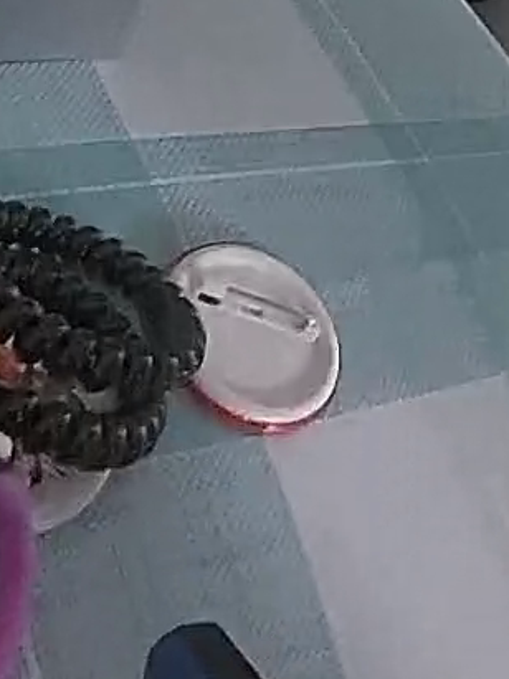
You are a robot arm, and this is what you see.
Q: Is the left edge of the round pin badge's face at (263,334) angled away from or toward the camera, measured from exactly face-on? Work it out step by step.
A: Normal (right, down, forward): (0.48, -0.48, -0.73)
Result: toward the camera
